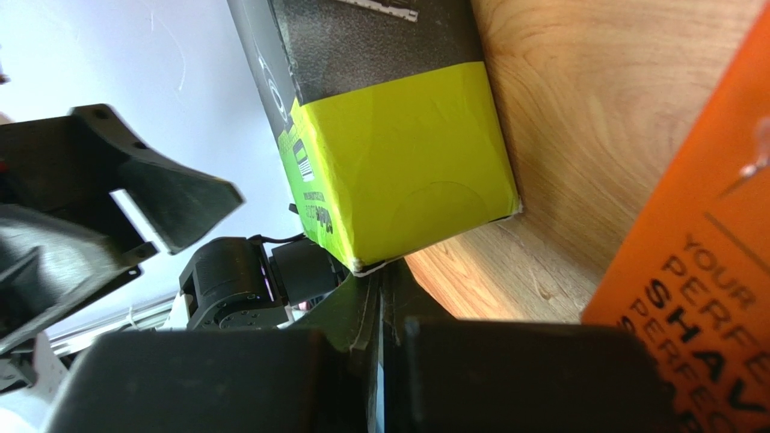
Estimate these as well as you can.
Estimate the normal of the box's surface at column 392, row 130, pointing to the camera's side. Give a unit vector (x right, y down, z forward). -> [0.17, 0.07, -0.98]
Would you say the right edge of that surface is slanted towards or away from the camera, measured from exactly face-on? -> Away.
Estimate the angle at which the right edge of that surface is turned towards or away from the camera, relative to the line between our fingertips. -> Away by 10 deg.
